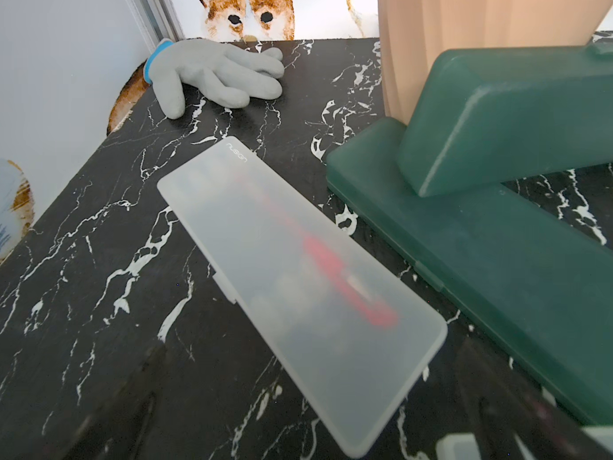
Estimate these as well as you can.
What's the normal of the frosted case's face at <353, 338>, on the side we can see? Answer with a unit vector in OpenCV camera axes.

x=-0.15, y=-0.56, z=-0.81

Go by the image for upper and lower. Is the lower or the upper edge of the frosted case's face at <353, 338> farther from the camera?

the upper edge

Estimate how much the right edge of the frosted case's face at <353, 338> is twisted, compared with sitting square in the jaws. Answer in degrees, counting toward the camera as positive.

7

